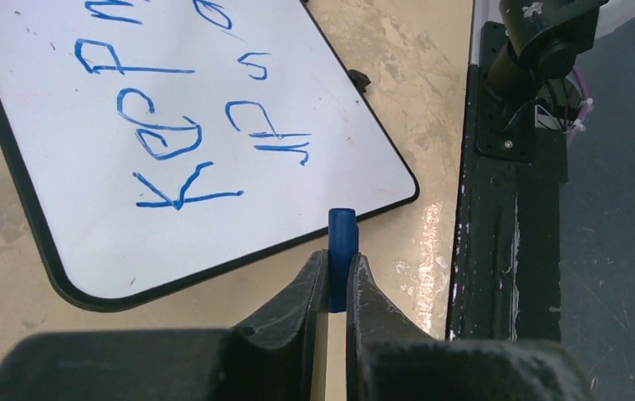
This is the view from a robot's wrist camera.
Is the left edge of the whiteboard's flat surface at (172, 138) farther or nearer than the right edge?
nearer
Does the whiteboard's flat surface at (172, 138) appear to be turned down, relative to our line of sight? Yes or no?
no
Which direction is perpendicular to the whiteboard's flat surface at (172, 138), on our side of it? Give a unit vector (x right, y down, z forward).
[0.50, -0.50, -0.71]
